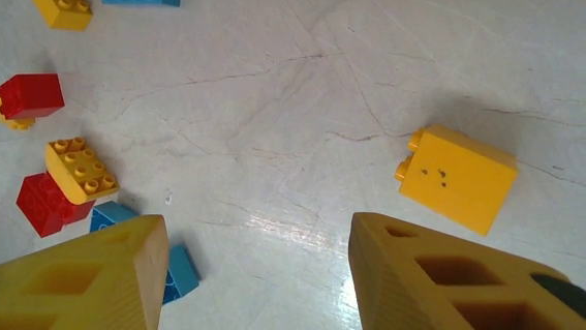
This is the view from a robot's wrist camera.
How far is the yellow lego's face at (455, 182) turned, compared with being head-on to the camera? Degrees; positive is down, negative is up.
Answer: 13
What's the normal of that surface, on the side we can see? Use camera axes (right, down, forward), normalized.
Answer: [-0.44, 0.19, -0.88]
